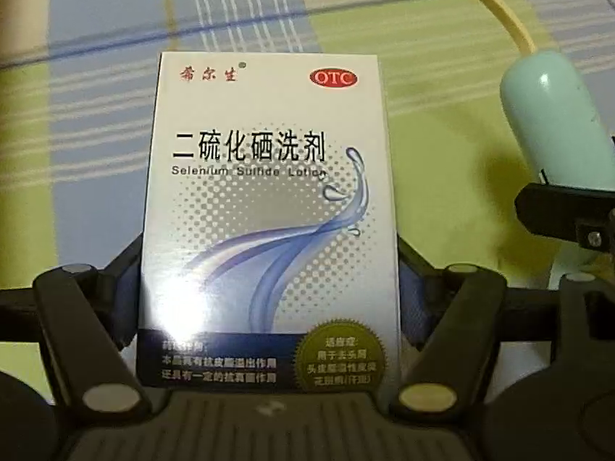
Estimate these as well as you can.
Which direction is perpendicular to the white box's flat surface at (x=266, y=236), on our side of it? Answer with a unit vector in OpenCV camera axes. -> [0.11, -0.22, -0.97]
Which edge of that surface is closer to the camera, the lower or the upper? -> lower
